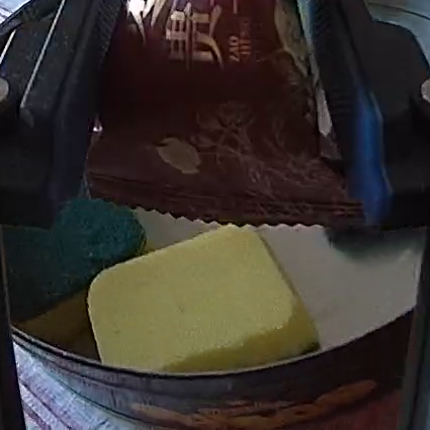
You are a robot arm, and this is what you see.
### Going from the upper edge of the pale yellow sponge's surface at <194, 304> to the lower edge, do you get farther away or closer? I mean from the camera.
Closer.

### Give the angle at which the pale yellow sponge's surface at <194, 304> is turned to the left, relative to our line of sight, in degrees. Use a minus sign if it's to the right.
15

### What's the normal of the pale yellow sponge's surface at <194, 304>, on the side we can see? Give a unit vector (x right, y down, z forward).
[-0.21, -0.58, -0.79]

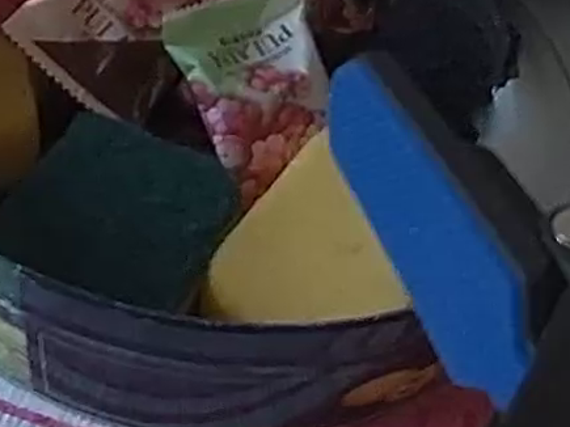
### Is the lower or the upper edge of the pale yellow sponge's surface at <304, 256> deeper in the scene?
Upper.

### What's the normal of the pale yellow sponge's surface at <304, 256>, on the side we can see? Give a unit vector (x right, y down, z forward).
[0.19, -0.45, -0.87]

